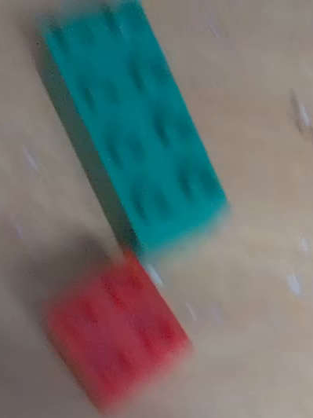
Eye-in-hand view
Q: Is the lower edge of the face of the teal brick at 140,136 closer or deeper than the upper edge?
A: Closer.
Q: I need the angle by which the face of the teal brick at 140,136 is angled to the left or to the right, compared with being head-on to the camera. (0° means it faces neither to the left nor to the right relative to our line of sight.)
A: 9 degrees right.
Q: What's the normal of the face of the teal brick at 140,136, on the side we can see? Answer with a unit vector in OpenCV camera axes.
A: [0.16, -0.40, -0.90]
